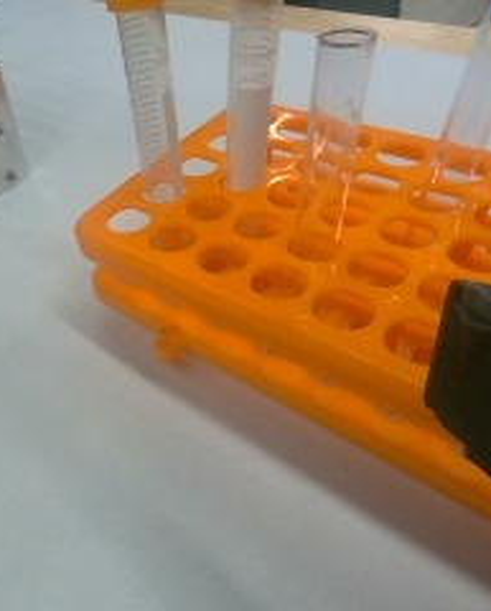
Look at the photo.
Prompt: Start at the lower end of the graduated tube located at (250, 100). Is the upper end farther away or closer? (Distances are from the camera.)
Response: Closer.

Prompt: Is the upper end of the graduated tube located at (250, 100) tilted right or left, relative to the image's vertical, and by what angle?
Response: 4° right.

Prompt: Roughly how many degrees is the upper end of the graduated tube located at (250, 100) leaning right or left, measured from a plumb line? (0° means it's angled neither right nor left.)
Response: 4° right.

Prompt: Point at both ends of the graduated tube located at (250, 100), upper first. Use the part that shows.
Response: (257, 0) and (243, 190)

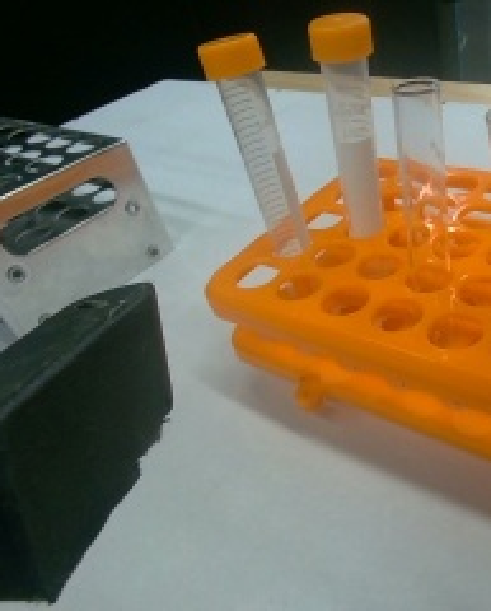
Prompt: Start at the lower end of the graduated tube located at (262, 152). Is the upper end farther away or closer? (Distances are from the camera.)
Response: Closer.

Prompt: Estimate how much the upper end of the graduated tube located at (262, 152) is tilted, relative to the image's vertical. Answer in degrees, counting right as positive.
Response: -17

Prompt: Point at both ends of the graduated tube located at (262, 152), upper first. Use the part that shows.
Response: (225, 37) and (294, 255)

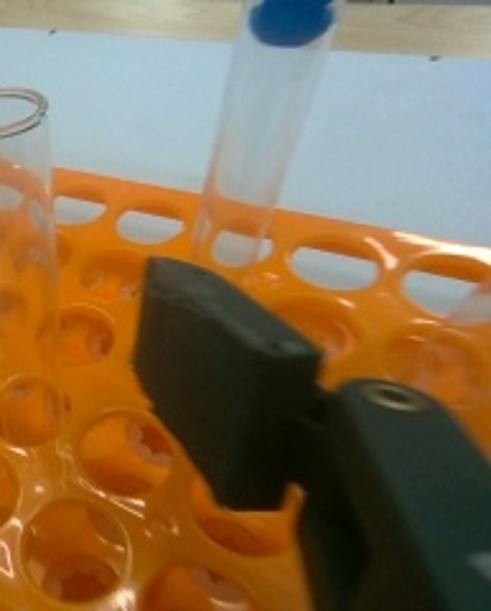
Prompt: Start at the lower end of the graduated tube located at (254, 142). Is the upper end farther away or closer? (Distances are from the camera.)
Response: Closer.

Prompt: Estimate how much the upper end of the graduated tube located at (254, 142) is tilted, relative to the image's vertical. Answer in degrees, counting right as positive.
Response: 15

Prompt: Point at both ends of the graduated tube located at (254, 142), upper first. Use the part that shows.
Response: (293, 0) and (221, 265)

